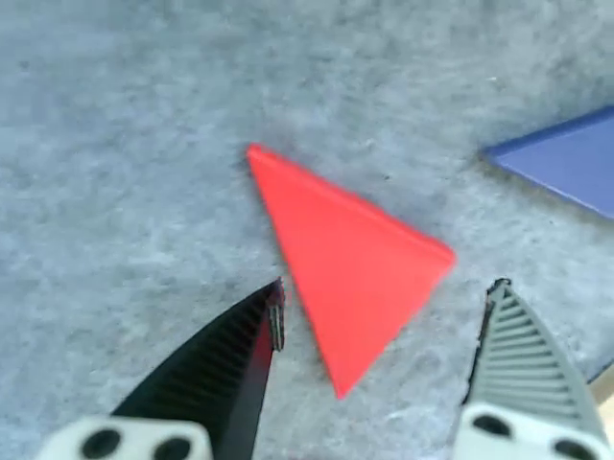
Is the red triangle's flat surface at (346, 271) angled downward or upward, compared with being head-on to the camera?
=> downward
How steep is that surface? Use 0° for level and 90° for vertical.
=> 3°
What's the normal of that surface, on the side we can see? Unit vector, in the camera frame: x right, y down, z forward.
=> x=-0.07, y=0.43, z=-0.90
